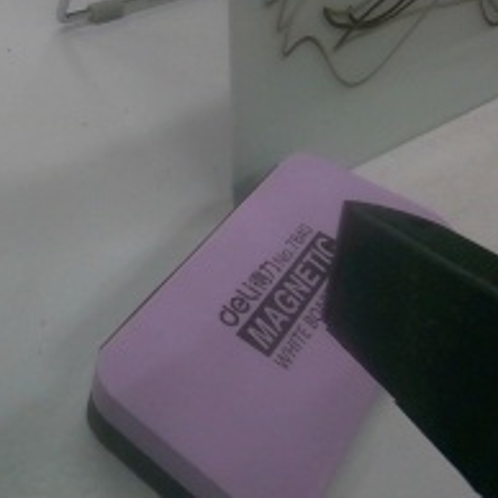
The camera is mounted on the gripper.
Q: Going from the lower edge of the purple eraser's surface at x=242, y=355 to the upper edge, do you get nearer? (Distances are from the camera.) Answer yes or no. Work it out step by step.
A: Normal (right, down, forward): [0.31, -0.62, -0.72]
Result: No
